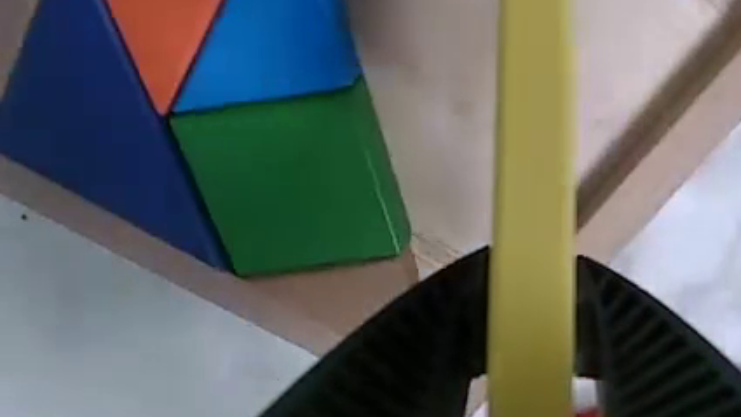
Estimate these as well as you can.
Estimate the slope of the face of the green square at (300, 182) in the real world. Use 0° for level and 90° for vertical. 1°
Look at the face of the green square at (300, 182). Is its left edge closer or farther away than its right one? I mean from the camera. farther away
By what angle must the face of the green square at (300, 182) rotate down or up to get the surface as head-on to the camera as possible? turn it 30° up
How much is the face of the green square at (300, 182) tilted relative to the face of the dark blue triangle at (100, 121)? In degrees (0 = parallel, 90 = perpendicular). 0°
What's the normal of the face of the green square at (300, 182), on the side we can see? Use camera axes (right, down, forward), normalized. x=-0.25, y=0.50, z=-0.83
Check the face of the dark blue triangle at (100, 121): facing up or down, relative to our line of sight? down
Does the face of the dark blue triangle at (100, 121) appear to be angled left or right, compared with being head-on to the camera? left
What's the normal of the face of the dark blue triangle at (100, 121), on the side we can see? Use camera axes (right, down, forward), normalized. x=-0.26, y=0.50, z=-0.83
